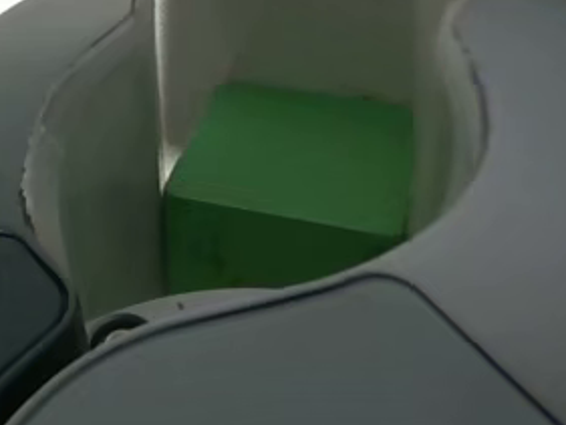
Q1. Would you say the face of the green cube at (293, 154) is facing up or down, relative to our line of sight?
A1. up

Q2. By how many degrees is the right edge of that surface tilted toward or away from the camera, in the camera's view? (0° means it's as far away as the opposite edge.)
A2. 6 deg away

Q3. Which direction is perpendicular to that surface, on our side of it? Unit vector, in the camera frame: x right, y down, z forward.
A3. (0.05, -0.78, -0.62)

